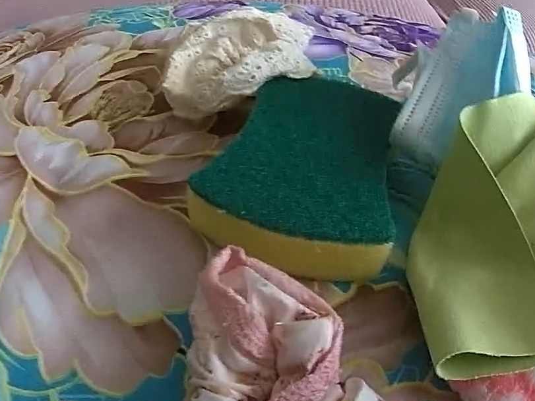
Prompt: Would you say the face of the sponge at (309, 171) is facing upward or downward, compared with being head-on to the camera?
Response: upward

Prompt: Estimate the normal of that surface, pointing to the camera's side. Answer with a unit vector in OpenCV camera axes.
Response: (-0.01, -0.66, -0.75)

